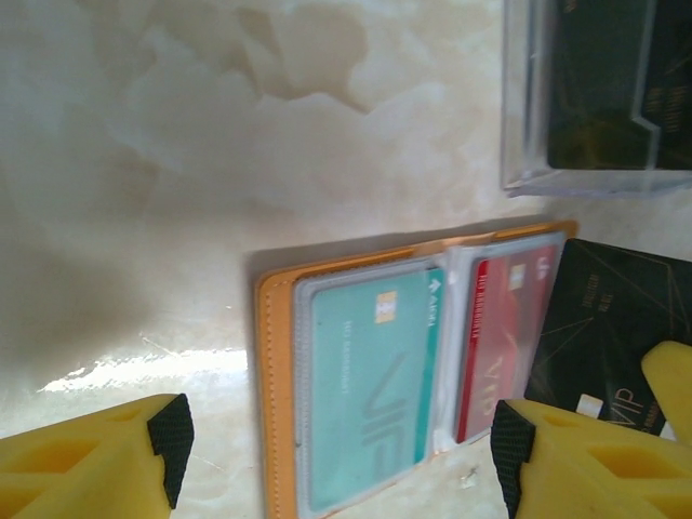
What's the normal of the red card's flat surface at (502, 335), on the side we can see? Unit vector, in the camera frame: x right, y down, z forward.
[0.54, 0.27, -0.80]
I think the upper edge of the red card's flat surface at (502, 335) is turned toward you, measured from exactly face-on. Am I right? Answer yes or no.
yes
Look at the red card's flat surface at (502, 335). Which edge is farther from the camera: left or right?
right
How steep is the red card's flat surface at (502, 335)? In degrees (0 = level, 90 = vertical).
1 degree
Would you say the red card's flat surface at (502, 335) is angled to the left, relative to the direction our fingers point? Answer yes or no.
no
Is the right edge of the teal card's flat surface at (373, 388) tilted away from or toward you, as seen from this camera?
away
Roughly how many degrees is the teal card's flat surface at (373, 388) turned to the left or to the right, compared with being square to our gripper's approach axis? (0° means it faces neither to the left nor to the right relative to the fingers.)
31 degrees right
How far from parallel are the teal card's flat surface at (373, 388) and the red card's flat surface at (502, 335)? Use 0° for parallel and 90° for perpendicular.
2 degrees
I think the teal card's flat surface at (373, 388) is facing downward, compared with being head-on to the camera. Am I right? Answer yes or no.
yes
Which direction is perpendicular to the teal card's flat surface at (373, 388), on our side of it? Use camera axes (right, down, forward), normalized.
[0.52, 0.27, -0.81]
